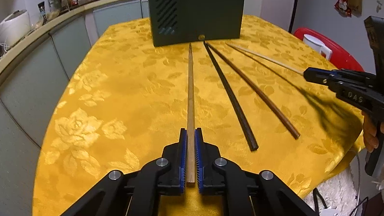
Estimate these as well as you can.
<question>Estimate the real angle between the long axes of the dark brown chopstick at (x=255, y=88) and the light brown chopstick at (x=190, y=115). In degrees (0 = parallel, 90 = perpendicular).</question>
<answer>21 deg</answer>
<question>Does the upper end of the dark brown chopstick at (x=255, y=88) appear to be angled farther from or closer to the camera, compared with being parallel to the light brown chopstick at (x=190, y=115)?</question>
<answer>closer</answer>
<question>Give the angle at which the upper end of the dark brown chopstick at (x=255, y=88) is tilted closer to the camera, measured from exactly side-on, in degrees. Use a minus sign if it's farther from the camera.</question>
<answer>-37</answer>
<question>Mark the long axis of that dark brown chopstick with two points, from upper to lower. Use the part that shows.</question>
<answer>(x=207, y=43) and (x=298, y=137)</answer>
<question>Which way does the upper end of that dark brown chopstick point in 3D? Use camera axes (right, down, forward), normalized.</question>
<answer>x=-0.36, y=-0.69, z=0.63</answer>
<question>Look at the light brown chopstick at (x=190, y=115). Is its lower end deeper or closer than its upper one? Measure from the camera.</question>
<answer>closer</answer>
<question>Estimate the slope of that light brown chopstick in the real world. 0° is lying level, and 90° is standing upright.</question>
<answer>5 deg</answer>
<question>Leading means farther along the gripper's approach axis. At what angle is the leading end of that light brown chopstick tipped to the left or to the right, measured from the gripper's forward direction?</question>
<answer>1 deg right</answer>
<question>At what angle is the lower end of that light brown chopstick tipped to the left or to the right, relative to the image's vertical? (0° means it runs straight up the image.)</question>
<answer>0 deg</answer>
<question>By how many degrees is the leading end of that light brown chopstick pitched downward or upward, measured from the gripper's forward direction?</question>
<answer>23 deg up</answer>
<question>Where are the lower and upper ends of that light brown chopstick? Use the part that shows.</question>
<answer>(x=190, y=187) and (x=190, y=44)</answer>
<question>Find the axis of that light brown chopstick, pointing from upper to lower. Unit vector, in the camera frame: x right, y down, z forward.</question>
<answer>x=0.01, y=0.67, z=-0.74</answer>
